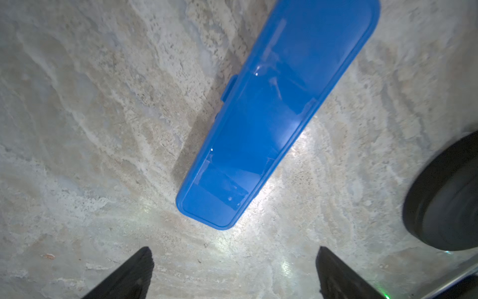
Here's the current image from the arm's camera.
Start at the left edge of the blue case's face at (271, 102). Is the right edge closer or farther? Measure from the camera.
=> Farther.
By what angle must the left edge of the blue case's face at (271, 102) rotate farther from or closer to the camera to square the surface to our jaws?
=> Turn it 3° farther from the camera.
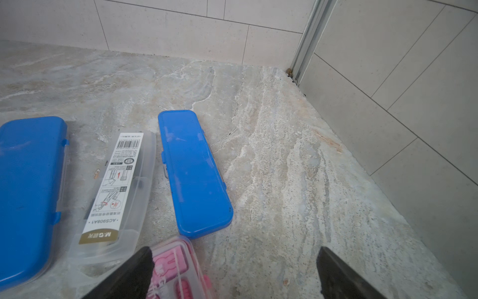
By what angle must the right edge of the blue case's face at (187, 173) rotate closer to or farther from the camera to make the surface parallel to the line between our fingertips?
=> Turn it 8° closer to the camera.
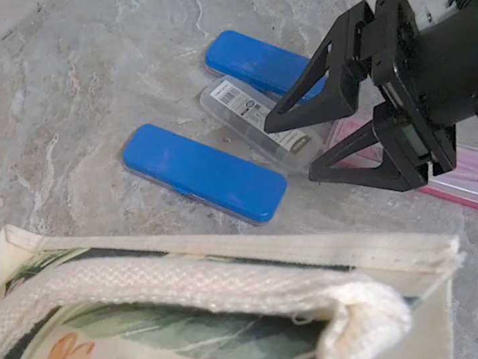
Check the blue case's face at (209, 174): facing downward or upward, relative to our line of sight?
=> Upward.
